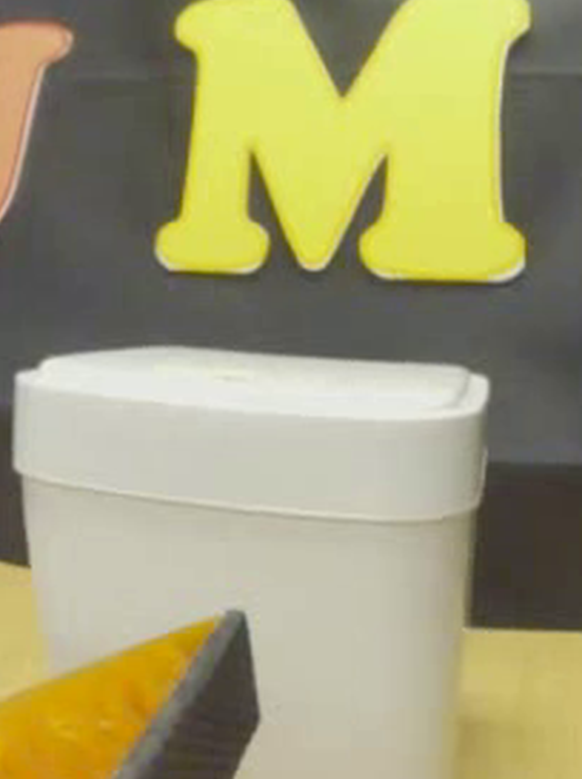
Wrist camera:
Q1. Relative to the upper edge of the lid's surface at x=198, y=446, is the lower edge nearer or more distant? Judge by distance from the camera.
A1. More distant

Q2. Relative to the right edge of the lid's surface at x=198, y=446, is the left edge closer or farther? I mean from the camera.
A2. Farther

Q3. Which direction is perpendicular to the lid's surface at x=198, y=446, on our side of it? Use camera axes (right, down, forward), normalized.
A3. x=-0.23, y=0.15, z=-0.96

